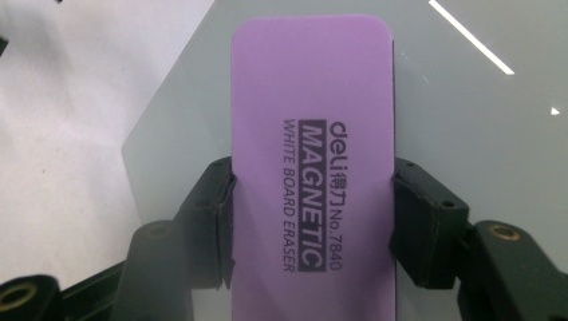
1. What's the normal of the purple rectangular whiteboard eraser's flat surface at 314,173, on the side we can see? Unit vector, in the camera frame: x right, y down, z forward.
[-0.10, 0.01, -0.99]
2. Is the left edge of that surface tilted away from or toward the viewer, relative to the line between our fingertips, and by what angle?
6 deg away
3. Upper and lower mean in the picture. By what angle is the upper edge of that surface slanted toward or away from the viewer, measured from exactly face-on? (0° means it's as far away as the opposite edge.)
3 deg toward
